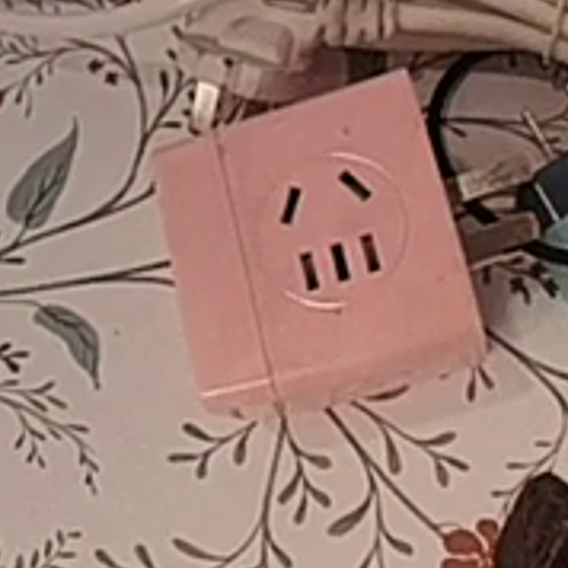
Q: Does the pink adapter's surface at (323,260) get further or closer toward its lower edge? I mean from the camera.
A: closer
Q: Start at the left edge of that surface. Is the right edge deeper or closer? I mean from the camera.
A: closer
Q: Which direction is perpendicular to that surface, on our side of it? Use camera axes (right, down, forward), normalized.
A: (-0.19, -0.15, -0.97)
